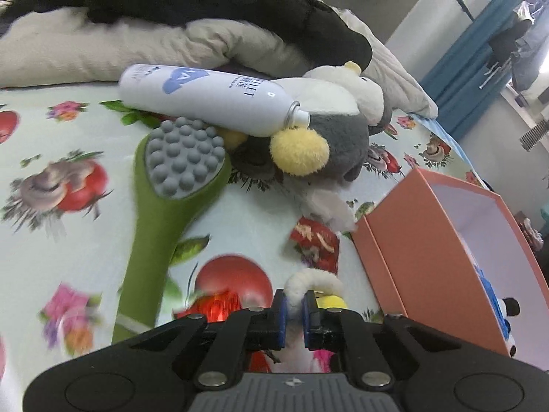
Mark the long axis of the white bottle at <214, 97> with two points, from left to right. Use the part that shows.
<119, 82> and <309, 122>
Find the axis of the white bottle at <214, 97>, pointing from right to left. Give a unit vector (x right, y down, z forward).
[-0.94, -0.33, 0.13]
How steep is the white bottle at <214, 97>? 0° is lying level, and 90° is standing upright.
16 degrees
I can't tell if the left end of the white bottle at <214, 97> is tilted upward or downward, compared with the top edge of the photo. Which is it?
up
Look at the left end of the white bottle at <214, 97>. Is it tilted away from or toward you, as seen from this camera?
away
